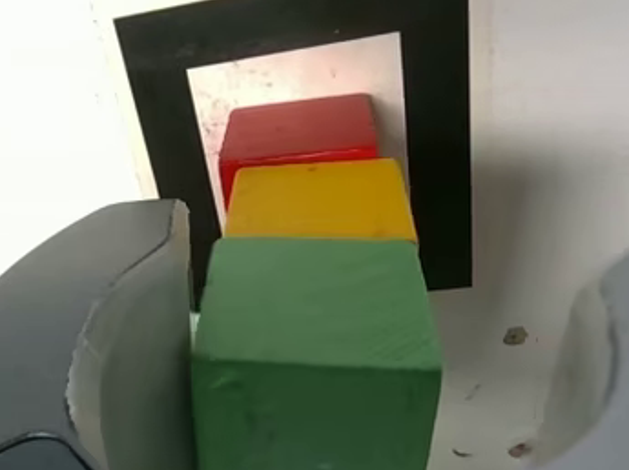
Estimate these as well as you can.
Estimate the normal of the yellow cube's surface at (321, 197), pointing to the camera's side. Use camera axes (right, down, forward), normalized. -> (-0.06, -0.86, -0.50)
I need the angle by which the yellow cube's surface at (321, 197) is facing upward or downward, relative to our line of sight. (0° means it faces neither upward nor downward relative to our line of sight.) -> upward by 63 degrees
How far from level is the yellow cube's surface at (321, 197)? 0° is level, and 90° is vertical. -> 90 degrees
